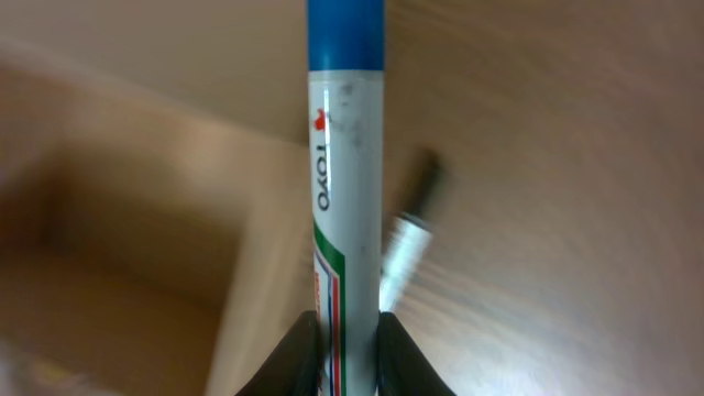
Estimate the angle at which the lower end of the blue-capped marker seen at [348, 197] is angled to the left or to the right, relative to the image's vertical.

0°

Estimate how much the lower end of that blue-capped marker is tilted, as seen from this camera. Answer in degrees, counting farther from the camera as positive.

13

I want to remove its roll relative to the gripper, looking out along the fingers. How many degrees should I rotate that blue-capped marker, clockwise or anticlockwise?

0°

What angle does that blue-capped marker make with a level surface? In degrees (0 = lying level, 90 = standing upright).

3°

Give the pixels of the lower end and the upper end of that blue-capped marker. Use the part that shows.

[348, 395] and [347, 0]

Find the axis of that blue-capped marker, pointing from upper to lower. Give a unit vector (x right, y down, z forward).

x=0.00, y=0.98, z=0.18

